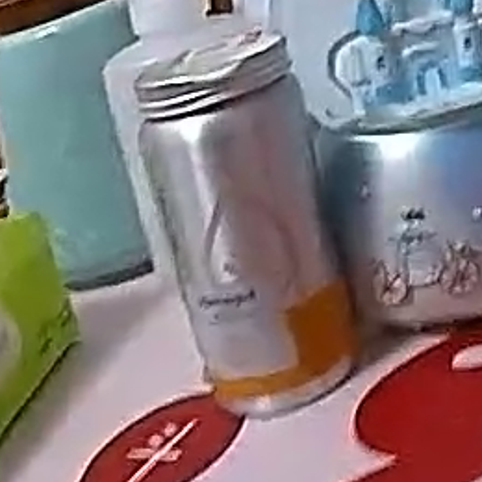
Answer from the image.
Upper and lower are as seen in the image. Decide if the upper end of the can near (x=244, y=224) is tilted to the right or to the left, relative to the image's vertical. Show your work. Ends: upper (x=208, y=37); lower (x=290, y=409)
Result: left
